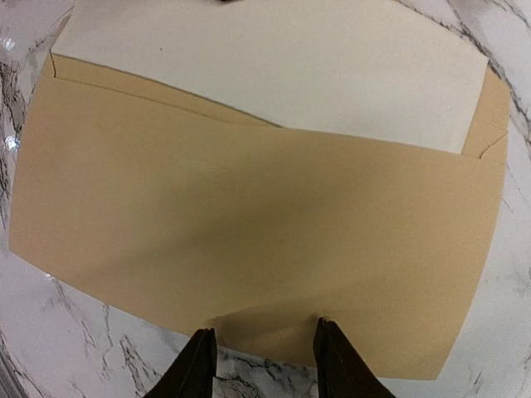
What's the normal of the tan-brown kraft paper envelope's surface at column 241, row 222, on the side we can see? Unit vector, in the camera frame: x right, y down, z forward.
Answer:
(-0.08, 0.02, -1.00)
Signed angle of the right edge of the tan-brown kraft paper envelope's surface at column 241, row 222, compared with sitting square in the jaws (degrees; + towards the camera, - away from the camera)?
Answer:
6
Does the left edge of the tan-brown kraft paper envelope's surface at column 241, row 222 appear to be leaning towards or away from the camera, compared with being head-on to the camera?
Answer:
away
